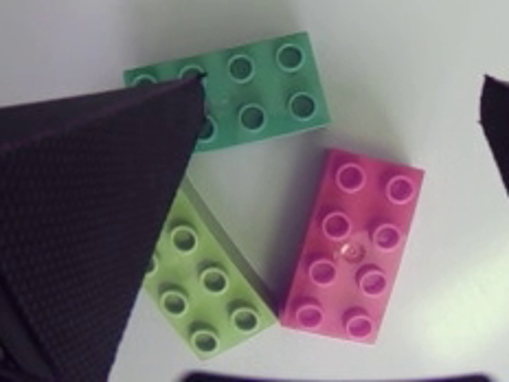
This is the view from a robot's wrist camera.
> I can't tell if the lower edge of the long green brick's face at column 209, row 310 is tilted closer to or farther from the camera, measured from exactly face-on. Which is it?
Farther.
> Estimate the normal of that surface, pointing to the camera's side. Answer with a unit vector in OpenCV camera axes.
(-0.01, 0.07, -1.00)
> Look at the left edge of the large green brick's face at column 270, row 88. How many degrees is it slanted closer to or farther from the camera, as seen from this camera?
2° farther.
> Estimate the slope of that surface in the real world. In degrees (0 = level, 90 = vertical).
2°.
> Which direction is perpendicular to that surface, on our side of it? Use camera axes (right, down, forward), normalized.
(-0.06, 0.06, -1.00)
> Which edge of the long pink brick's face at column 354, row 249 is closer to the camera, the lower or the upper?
Upper.
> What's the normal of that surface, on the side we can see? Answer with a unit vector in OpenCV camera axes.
(-0.07, 0.11, -0.99)
